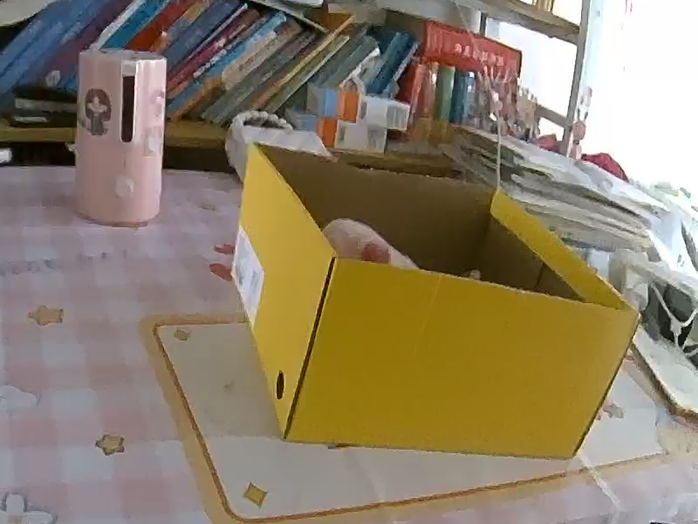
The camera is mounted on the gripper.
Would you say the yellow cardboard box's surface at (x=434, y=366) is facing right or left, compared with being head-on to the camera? Right
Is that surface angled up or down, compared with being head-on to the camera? Down
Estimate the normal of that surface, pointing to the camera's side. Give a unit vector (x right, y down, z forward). x=0.29, y=0.43, z=-0.85
